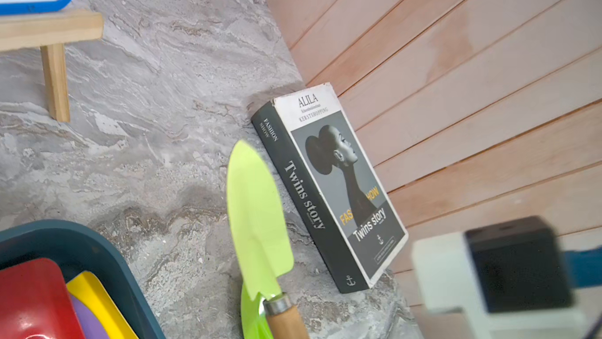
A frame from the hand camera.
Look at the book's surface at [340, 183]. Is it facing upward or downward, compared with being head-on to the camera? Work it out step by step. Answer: Normal (right, down, forward): x=0.74, y=-0.42, z=-0.51
Result: Upward
